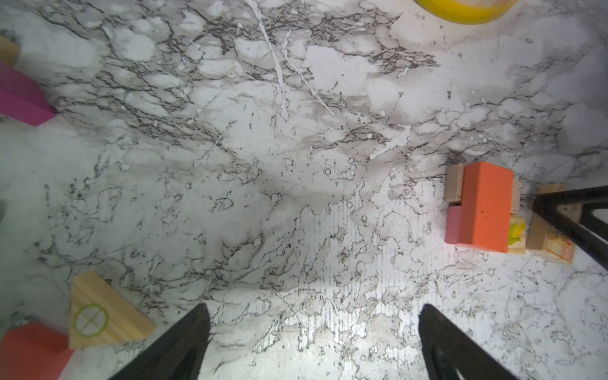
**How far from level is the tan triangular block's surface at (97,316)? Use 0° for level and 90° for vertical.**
1 deg.

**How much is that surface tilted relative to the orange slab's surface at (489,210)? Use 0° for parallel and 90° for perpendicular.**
2 deg.

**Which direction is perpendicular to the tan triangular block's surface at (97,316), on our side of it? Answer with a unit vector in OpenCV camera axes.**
[0.12, -0.14, -0.98]

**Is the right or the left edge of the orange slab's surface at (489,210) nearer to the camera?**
The left edge.

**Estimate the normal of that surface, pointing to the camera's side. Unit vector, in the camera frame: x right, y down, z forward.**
[0.10, -0.14, -0.99]

